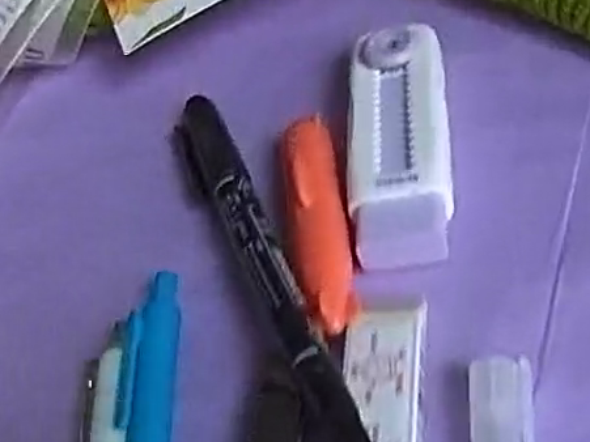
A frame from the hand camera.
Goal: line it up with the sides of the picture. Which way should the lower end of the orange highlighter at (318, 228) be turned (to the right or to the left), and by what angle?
turn it left by 9 degrees
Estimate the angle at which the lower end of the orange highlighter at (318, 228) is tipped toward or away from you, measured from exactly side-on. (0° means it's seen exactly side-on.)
toward by 39 degrees
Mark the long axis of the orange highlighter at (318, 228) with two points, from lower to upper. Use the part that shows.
(337, 338) and (301, 117)
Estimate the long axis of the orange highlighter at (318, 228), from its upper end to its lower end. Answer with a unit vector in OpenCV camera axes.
x=0.12, y=0.76, z=-0.63
